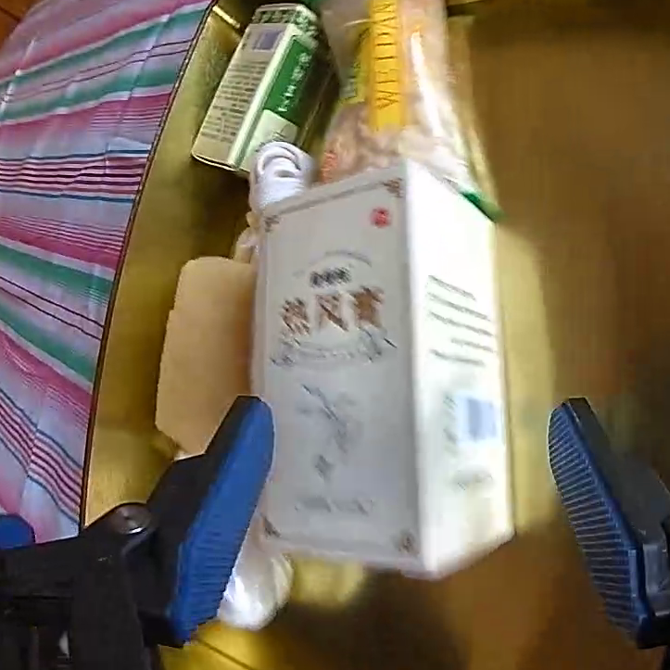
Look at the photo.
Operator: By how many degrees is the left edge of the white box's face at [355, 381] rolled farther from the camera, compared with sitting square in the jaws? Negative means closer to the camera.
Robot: 27
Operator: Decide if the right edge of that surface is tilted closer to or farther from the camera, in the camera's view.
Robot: closer to the camera
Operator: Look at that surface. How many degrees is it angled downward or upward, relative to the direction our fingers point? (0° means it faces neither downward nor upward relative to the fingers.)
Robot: 32° upward
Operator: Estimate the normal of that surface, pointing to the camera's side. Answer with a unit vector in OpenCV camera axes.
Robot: x=-0.56, y=-0.15, z=-0.82
